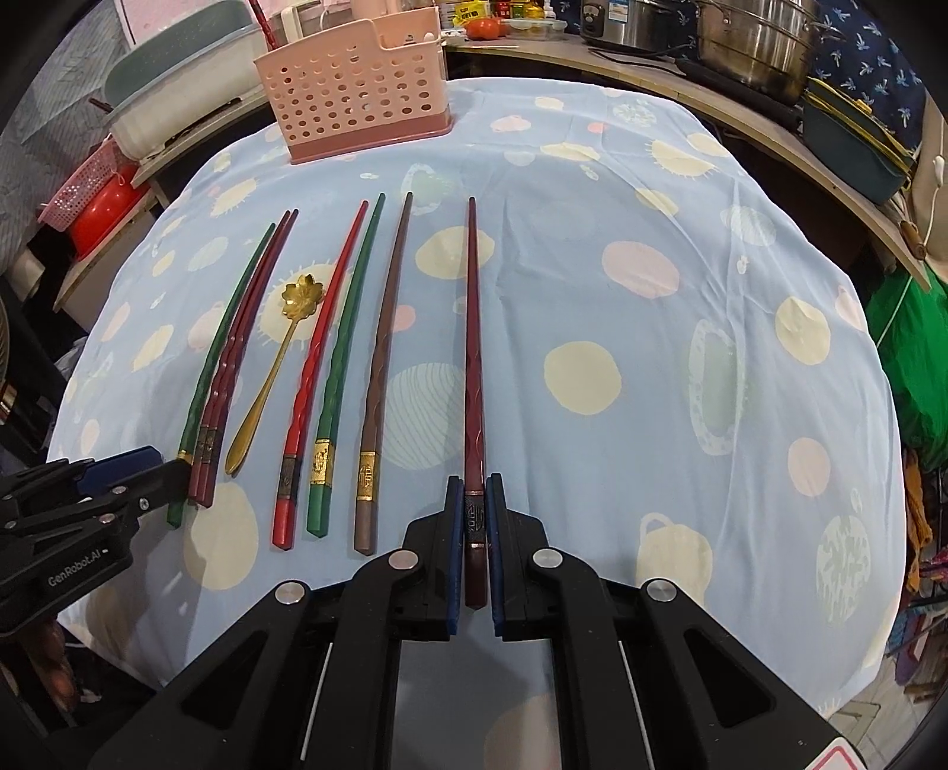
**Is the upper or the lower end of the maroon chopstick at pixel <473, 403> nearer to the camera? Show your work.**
Ends: upper <472, 197>; lower <475, 608>
Axis, lower to upper (right, down, forward): x=-0.01, y=-0.81, z=0.58
Result: lower

